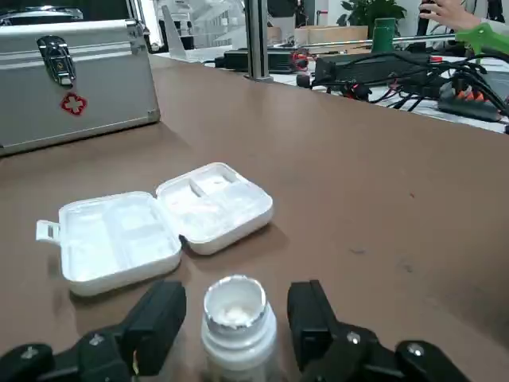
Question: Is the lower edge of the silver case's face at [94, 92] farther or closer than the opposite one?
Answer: farther

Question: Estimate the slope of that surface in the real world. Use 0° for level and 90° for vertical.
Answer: 90°

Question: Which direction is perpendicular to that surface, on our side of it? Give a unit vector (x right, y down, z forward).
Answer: x=0.54, y=0.40, z=-0.74

